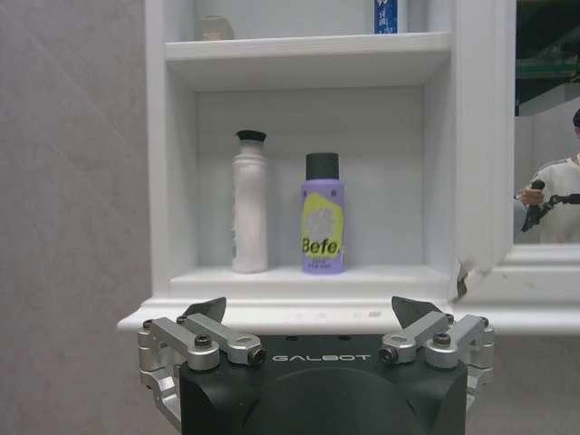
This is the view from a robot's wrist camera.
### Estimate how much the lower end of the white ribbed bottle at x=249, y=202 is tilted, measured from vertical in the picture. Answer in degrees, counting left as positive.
-1

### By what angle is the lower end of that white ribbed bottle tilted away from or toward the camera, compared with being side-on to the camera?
4 deg toward

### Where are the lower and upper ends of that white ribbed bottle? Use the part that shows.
x=250, y=273 and x=248, y=130

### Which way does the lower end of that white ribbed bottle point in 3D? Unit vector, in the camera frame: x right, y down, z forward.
x=0.01, y=1.00, z=-0.02

